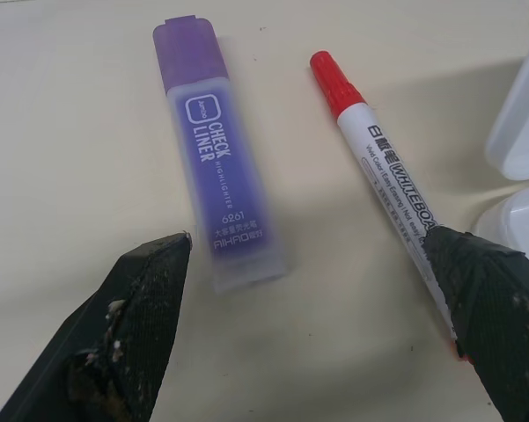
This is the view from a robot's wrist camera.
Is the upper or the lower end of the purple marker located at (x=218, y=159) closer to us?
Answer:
Lower
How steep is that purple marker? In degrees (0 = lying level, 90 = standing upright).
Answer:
3 deg
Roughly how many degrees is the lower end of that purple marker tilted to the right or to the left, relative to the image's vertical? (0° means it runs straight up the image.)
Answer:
Right by 16 deg
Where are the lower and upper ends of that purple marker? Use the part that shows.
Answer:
(x=253, y=283) and (x=178, y=18)
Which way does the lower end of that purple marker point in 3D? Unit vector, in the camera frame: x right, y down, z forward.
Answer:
x=0.28, y=0.89, z=-0.35
